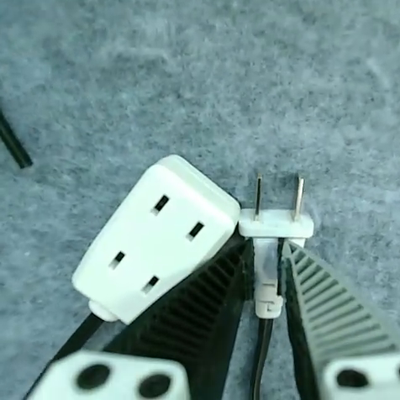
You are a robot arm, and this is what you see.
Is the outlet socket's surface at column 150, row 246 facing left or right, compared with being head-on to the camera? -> Left.
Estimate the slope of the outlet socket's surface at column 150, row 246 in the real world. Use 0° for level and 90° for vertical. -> 3 deg.
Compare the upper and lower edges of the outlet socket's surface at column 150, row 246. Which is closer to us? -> Upper.
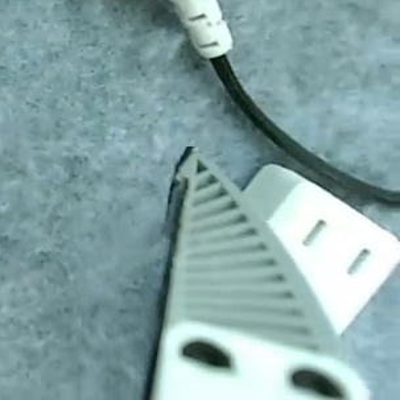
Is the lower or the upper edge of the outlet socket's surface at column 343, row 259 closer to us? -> Upper.
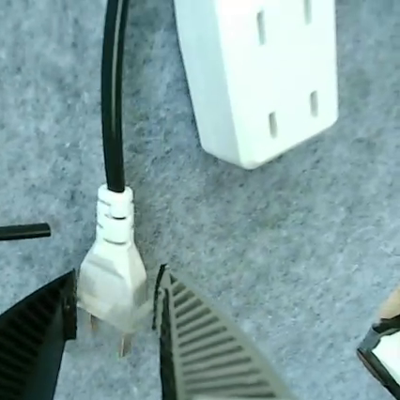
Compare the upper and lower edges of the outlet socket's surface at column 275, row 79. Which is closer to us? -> Upper.
